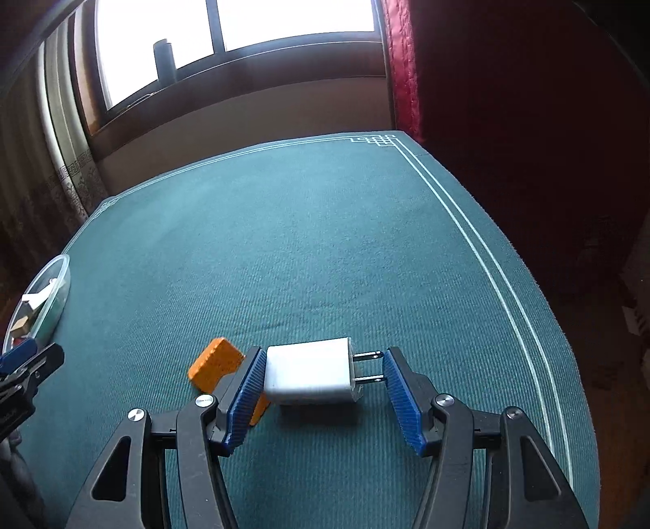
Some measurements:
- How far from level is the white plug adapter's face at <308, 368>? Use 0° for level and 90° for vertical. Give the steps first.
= Normal (right, down, forward): (-0.20, -0.64, -0.74)
Up: (-0.11, -0.71, -0.70)
Result: 7°
